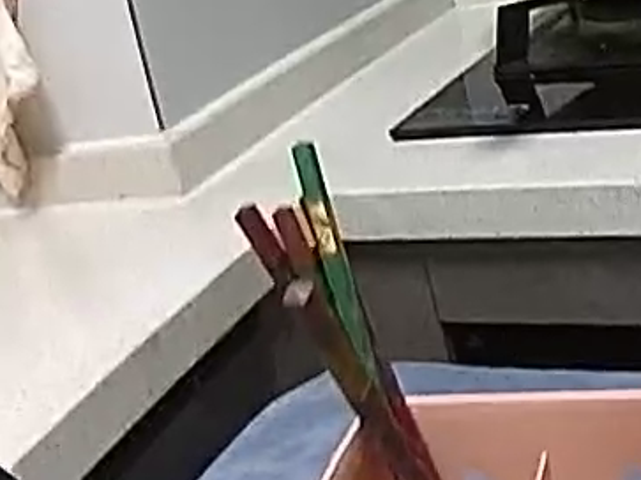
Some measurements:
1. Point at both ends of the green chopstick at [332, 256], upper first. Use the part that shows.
[299, 142] and [367, 369]
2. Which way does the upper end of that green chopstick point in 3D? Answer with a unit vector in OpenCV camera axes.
[-0.29, -0.96, 0.02]
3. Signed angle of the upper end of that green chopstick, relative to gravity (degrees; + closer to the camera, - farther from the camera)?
-23
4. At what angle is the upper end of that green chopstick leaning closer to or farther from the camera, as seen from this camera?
0°
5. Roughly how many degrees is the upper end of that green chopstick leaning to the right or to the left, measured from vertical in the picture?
left by 17°
